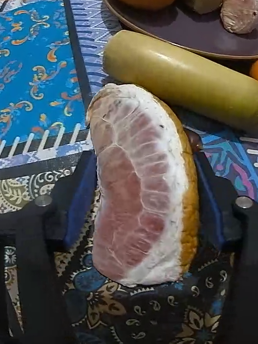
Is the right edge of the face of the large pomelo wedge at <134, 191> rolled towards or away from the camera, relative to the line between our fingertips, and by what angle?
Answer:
27 deg towards.
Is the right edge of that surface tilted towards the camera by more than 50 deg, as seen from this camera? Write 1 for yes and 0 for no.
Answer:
0
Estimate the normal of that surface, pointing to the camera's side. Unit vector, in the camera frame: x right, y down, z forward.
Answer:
[-0.49, -0.18, -0.85]
